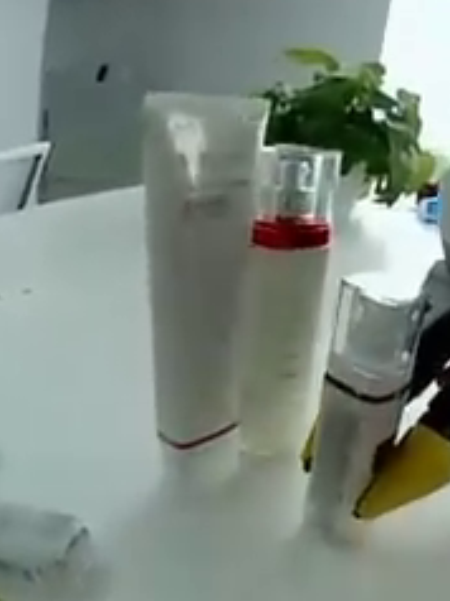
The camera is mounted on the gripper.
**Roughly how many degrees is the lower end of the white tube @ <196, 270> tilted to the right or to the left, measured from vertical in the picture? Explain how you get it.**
Ends: lower <197, 450>; upper <206, 93>
Result: 1° left.

